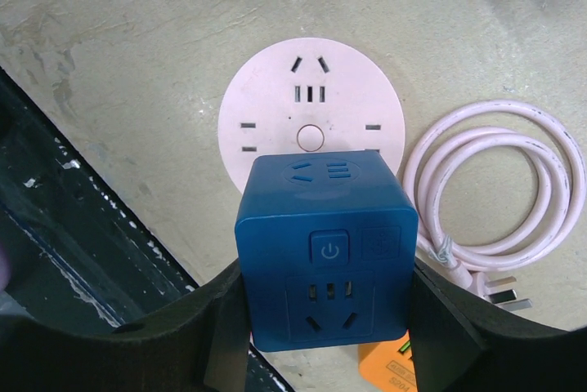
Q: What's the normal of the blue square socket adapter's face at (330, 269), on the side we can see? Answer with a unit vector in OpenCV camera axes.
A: (-0.03, 0.35, -0.94)
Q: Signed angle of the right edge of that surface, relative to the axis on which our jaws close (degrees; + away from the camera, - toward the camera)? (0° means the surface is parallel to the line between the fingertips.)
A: 5
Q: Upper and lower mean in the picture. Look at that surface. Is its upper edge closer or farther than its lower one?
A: closer
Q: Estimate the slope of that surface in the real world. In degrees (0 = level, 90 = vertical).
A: 9°
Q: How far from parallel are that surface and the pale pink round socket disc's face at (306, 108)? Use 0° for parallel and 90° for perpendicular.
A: 9°
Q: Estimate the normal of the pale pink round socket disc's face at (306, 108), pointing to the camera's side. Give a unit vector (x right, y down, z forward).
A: (-0.16, 0.27, -0.95)
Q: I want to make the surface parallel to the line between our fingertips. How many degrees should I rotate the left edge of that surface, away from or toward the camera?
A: turn it 3° toward the camera
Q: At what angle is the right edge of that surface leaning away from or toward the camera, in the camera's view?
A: 7° toward the camera
